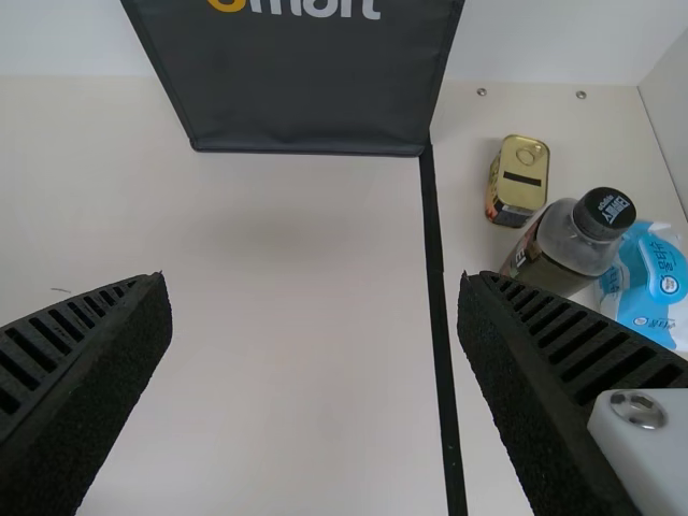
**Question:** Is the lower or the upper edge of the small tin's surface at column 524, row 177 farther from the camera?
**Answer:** The upper edge.

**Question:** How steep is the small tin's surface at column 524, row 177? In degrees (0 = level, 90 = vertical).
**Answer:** 2 deg.

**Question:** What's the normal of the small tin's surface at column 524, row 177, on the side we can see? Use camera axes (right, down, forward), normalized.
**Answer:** [0.02, -0.38, -0.93]

